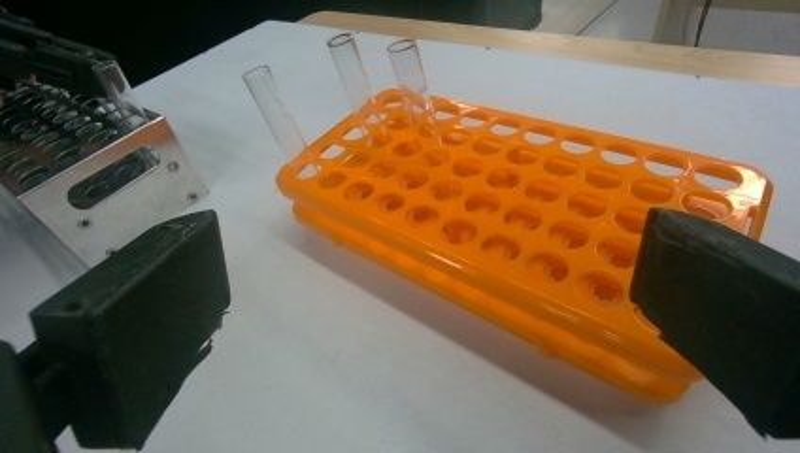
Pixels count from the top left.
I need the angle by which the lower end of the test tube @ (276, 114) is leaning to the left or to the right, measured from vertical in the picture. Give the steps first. Ends: lower (298, 156); upper (253, 68)
Result: right by 27 degrees
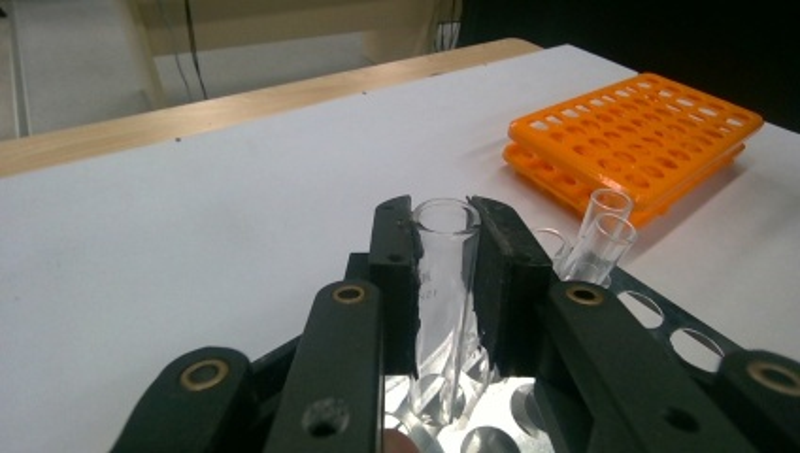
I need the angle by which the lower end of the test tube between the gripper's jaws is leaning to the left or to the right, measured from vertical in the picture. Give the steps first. Ends: lower (434, 424); upper (453, 199)
Result: left by 5 degrees
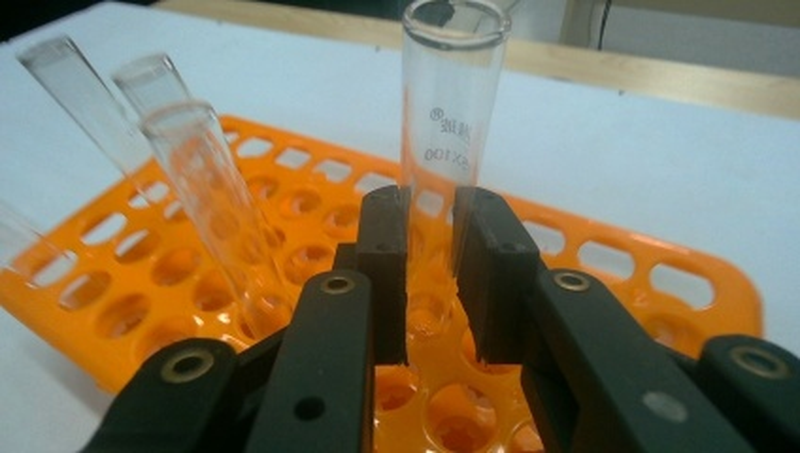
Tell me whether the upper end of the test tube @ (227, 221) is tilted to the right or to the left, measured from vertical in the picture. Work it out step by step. Ends: upper (172, 104); lower (279, 328)
Result: left
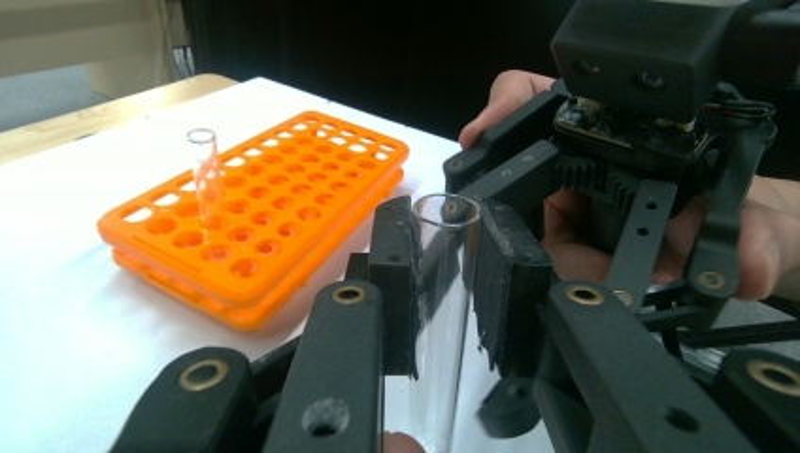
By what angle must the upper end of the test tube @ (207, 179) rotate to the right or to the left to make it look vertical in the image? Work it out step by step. Ends: upper (202, 129); lower (212, 227)
Result: turn it right by 6 degrees
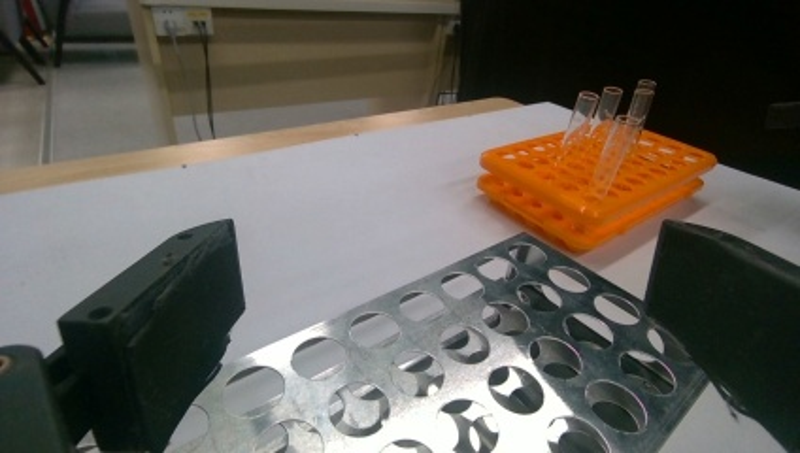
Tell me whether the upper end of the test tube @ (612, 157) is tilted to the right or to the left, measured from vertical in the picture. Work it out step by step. Ends: upper (631, 116); lower (594, 195)
Result: right
